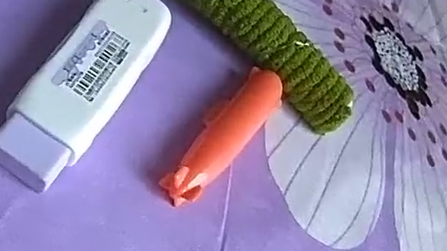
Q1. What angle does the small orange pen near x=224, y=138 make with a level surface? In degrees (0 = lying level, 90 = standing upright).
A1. 3 degrees

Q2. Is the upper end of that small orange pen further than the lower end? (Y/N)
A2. Y

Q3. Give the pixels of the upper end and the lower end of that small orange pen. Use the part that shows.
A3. x=276, y=73 and x=168, y=201

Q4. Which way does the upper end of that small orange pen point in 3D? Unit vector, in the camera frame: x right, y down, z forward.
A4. (0.52, -0.55, 0.66)

